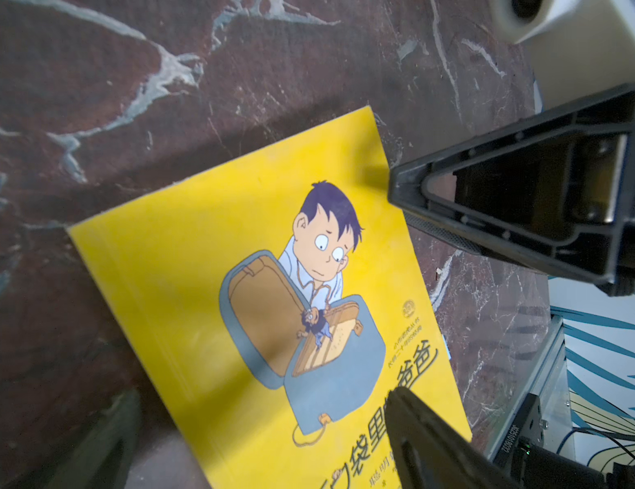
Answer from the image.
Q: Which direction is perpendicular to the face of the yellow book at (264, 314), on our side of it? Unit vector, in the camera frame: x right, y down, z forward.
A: [0.67, 0.01, -0.75]
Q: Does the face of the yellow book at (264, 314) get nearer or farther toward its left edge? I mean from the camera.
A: nearer
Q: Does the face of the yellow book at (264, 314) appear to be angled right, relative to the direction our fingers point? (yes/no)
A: yes
